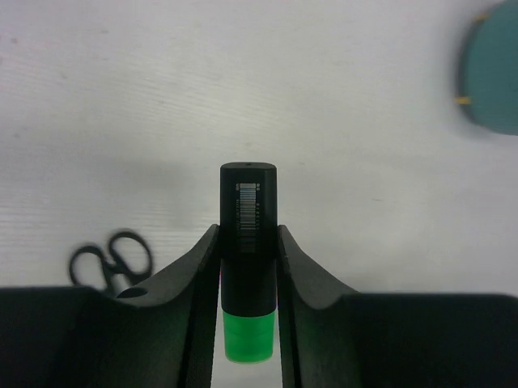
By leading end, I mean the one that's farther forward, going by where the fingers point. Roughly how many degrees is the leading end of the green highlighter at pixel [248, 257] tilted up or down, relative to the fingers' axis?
Up by 60°
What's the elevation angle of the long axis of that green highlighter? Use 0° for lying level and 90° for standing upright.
6°
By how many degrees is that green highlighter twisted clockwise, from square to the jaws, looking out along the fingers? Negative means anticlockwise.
0
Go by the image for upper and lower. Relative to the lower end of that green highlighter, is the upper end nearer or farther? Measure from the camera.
Nearer
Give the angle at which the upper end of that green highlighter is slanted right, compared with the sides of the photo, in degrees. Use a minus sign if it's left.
-1
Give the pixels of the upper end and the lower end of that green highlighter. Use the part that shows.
[247, 162] and [249, 362]
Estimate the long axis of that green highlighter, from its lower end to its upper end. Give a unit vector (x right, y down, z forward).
x=0.00, y=-0.95, z=-0.31
